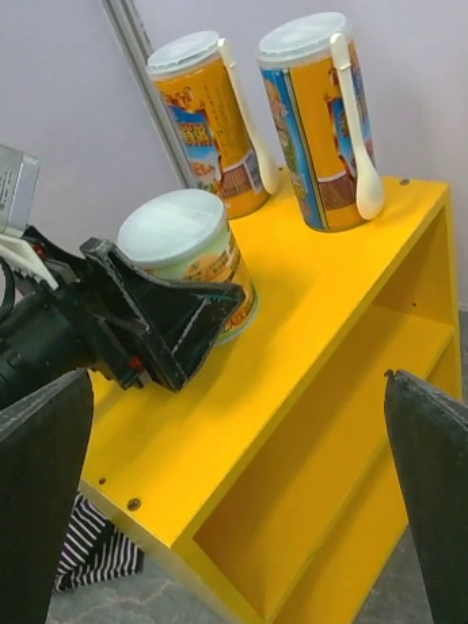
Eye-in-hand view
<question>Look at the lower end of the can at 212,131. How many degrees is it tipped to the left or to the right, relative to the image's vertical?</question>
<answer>21° right</answer>
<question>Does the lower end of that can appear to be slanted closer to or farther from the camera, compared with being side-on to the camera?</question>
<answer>farther</answer>
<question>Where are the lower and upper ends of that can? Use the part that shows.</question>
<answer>244,214 and 176,39</answer>
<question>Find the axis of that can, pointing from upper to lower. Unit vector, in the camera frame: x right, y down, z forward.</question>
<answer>x=0.33, y=0.71, z=0.62</answer>
